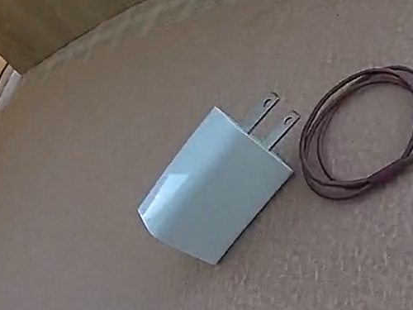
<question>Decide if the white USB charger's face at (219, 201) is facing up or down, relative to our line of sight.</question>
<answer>down</answer>
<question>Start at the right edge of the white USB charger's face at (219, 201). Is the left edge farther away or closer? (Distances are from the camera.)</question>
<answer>closer</answer>
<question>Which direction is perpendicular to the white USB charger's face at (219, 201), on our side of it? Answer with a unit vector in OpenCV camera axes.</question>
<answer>(0.36, 0.44, -0.82)</answer>
